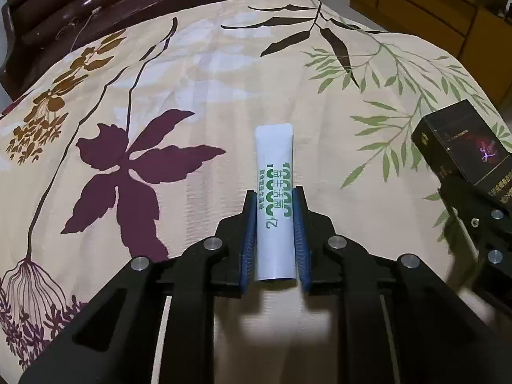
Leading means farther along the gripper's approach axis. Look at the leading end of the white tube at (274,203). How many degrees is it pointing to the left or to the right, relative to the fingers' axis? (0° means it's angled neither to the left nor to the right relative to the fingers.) to the left by 1°
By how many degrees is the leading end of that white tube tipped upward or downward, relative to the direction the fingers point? upward by 37°
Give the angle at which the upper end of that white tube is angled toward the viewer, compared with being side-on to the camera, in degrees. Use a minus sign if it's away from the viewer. -25
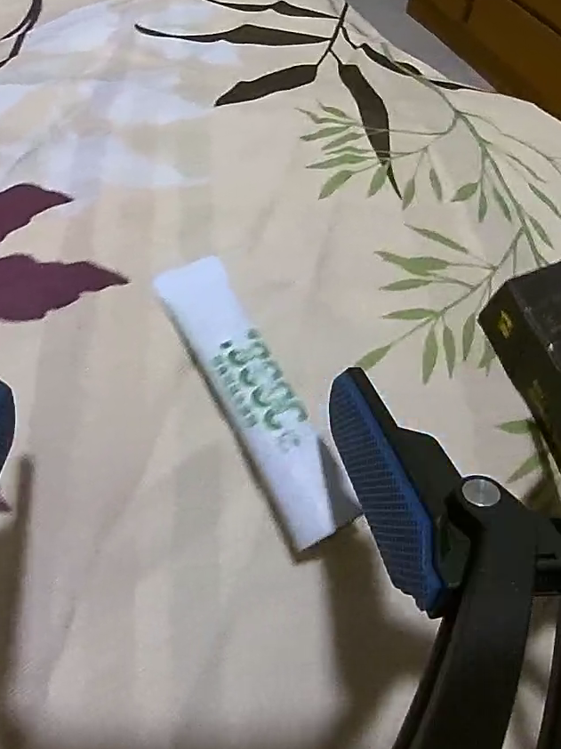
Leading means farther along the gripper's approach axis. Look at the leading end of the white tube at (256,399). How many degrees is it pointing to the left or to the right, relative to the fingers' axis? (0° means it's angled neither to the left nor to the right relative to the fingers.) to the left by 24°
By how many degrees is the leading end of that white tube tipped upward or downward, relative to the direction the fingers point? upward by 30°
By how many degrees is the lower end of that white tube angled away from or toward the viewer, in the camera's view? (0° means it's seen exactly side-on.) toward the viewer by 25°
